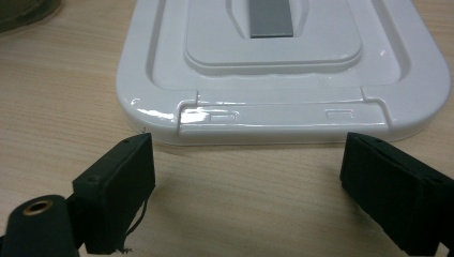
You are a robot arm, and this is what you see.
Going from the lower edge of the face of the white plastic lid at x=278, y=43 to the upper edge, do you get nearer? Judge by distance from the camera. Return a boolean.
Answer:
false
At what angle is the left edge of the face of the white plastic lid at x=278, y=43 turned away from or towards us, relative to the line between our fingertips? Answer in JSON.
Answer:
{"direction": "away", "degrees": 3}
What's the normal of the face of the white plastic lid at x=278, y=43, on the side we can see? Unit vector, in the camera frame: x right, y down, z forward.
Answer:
(-0.04, -0.48, -0.87)
